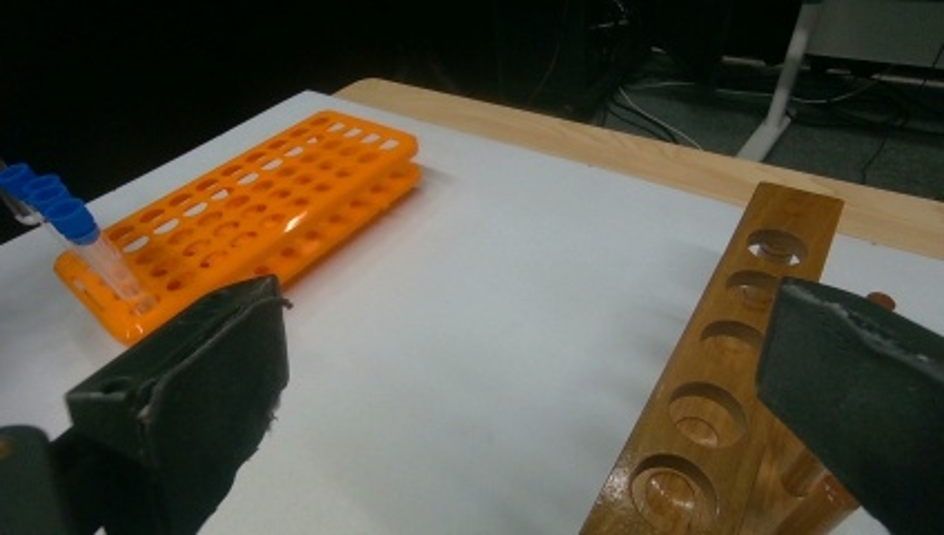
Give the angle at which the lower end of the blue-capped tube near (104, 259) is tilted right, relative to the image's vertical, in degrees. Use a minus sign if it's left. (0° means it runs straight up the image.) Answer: 39
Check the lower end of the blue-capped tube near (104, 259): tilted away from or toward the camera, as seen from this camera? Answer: Away
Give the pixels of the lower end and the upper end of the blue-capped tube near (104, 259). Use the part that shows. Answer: (146, 311) and (56, 201)
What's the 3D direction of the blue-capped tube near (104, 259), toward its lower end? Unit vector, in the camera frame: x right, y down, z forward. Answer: [0.01, 0.68, 0.74]
